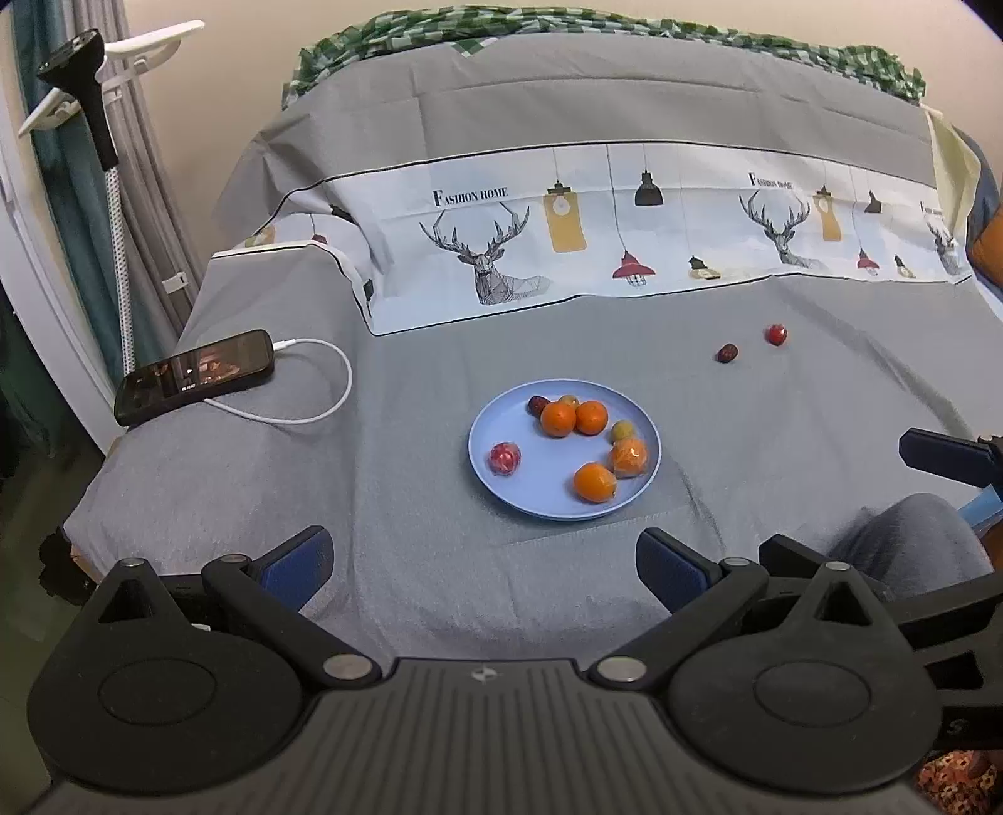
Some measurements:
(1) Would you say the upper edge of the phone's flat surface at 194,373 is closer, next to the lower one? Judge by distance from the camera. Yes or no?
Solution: no
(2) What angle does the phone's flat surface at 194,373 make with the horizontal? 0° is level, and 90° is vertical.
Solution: 9 deg
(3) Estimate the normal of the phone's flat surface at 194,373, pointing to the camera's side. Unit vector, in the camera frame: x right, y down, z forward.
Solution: (0.07, -0.74, -0.67)
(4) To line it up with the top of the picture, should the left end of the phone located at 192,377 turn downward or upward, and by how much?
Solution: turn it 20 deg up
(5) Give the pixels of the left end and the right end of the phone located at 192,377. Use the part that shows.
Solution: 112,407 and 274,349
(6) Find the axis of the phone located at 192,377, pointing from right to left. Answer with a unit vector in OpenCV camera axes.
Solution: (-0.86, 0.30, -0.42)
